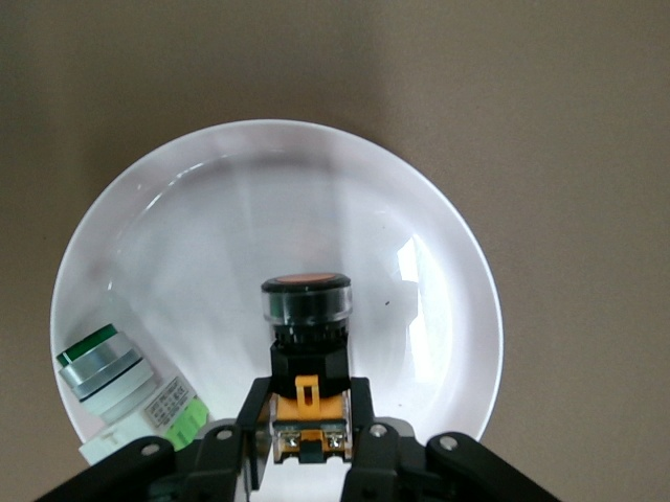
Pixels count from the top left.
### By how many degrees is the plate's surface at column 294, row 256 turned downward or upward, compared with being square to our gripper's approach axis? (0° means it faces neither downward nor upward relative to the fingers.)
Downward by 3 degrees.

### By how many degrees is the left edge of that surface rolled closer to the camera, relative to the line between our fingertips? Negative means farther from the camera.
-2

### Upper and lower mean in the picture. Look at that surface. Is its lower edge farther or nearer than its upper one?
Farther.

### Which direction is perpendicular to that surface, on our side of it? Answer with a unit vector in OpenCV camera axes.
(-0.02, 0.16, -0.99)

